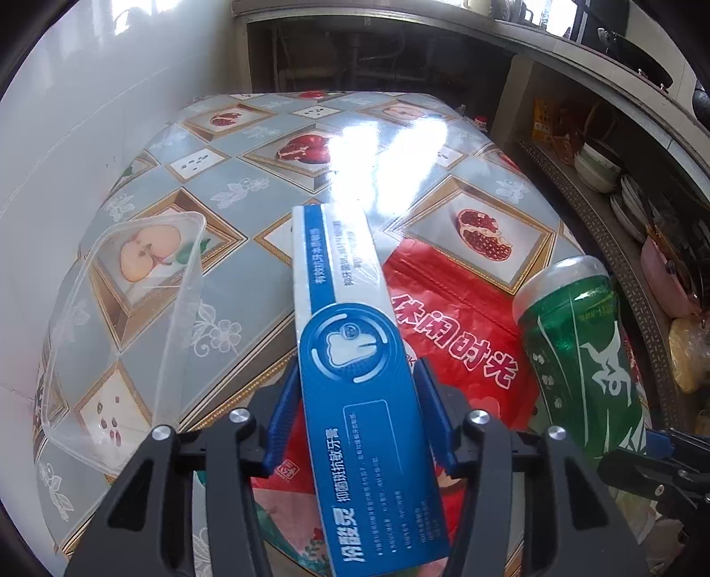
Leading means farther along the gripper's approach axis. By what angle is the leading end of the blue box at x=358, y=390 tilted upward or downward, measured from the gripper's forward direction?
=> upward by 38 degrees
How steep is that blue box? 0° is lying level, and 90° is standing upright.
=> 5 degrees
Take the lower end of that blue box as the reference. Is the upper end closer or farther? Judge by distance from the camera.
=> farther
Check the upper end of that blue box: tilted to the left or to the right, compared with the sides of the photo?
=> to the left
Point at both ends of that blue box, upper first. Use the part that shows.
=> x=325, y=201 and x=394, y=572
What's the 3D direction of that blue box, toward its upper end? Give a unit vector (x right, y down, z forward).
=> x=-0.17, y=-0.77, z=0.61
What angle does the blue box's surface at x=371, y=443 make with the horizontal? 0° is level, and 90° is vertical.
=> 7 degrees
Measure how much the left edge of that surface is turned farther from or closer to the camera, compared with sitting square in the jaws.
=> farther from the camera by 2 degrees
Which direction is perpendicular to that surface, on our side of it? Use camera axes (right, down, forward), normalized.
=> x=-0.02, y=-0.64, z=-0.77
